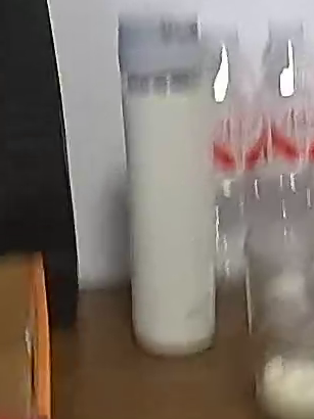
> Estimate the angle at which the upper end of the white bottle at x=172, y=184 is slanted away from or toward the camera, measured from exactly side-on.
13° toward
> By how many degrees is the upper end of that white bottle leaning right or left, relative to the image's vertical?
1° left
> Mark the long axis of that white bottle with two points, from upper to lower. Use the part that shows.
x=163, y=14 and x=170, y=355
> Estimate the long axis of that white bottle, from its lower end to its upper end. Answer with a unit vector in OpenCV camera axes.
x=-0.01, y=-0.97, z=-0.24
